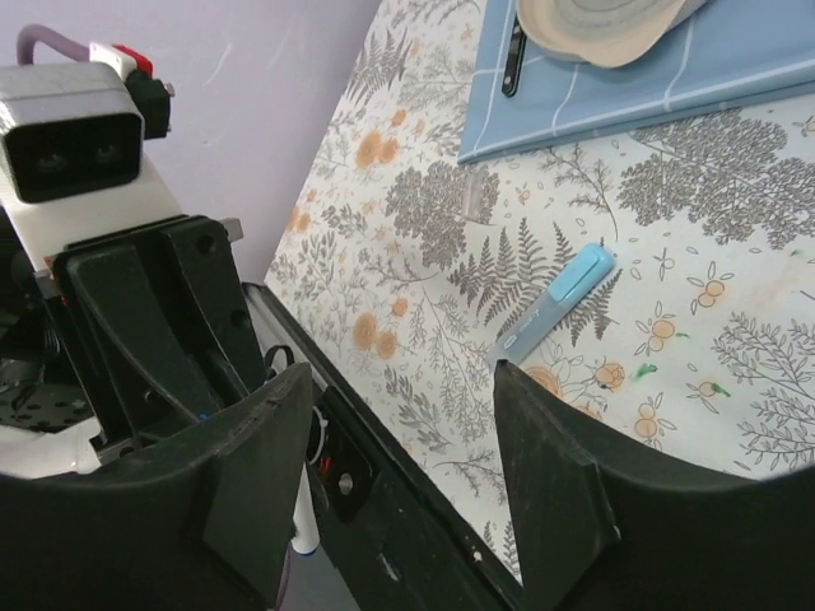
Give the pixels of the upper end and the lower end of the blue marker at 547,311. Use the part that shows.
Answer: 605,251 and 491,368
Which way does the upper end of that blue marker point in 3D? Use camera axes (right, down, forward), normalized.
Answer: [0.52, -0.69, -0.51]
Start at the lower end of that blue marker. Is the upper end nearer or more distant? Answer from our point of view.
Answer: Nearer
